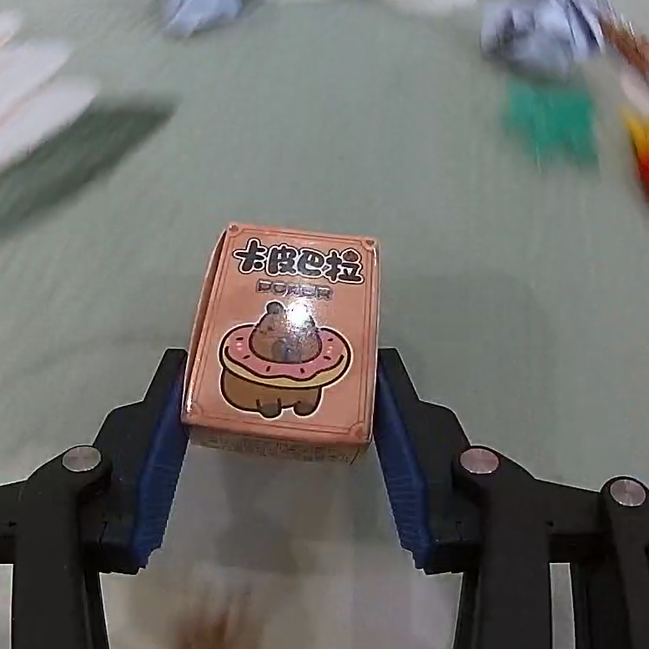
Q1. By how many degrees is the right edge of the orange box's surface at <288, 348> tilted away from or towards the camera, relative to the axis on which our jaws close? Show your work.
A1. Normal (right, down, forward): (0.11, -0.48, -0.87)
Line between the fingertips: (0.99, 0.00, 0.10)
Result: 1 degree away from the camera

